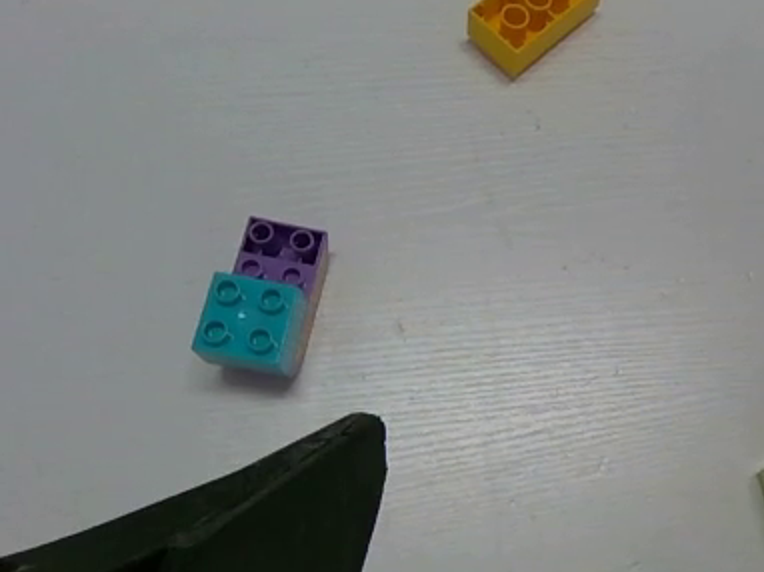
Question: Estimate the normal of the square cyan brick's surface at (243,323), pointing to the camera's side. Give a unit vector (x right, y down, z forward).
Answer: x=-0.04, y=-0.31, z=-0.95

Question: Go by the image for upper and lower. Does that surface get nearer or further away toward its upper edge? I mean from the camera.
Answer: further away

